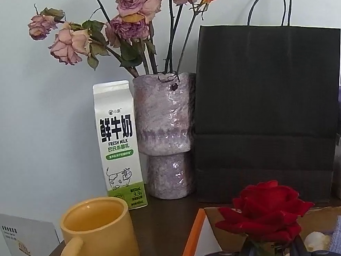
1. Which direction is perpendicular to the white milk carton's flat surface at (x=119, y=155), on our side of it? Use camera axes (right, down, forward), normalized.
(0.33, 0.09, -0.94)
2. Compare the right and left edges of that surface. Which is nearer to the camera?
the left edge
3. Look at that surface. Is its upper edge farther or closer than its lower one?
closer
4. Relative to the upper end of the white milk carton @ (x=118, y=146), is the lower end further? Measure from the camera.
yes
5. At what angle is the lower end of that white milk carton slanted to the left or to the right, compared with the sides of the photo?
8° to the right
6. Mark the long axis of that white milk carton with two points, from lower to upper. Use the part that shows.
(x=129, y=209) and (x=112, y=81)
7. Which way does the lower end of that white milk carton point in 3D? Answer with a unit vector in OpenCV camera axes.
(0.10, 0.99, 0.11)
